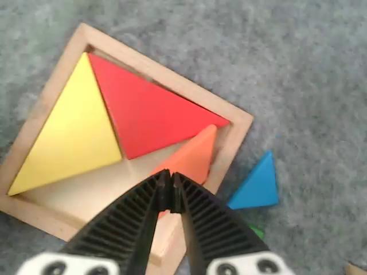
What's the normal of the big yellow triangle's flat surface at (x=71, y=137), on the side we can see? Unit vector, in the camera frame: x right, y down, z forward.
[0.06, 0.00, -1.00]
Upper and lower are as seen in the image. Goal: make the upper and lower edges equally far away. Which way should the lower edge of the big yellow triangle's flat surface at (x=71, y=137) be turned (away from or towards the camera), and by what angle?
0°.
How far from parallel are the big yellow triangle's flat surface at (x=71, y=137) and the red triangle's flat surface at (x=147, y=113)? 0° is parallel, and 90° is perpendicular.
2°.
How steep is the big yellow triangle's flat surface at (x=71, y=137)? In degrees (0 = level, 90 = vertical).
2°.
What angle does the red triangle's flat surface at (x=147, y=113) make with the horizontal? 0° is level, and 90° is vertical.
1°.
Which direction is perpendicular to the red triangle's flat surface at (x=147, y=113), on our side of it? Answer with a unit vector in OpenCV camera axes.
[0.10, 0.01, -1.00]
